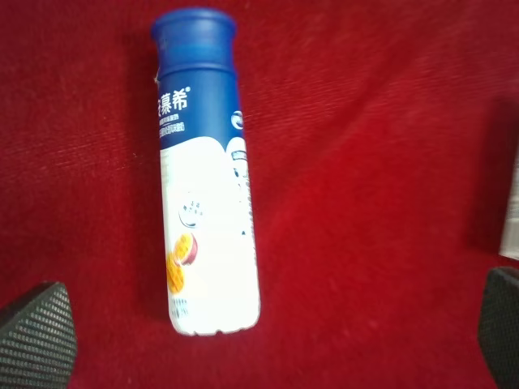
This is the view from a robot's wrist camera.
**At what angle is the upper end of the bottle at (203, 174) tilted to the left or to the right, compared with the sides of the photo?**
4° left

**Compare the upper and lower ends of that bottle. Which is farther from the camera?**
upper

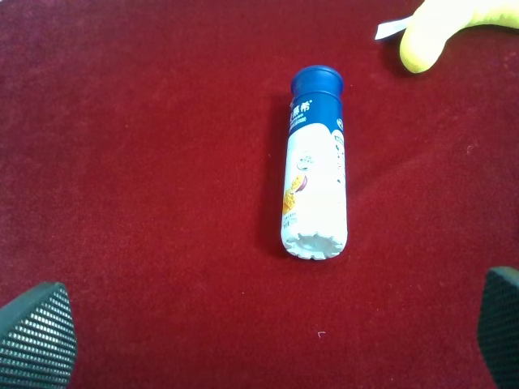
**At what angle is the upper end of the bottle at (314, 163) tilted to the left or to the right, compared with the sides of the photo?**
2° right

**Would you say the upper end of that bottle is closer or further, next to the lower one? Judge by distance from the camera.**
further

